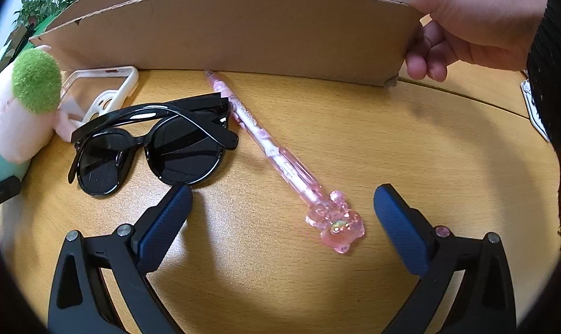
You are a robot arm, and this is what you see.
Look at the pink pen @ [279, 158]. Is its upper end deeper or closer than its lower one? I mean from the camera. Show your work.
Ends: upper [206, 70]; lower [356, 242]
Axis, lower to upper (right, down, forward): (-0.62, -0.73, 0.27)
Result: deeper

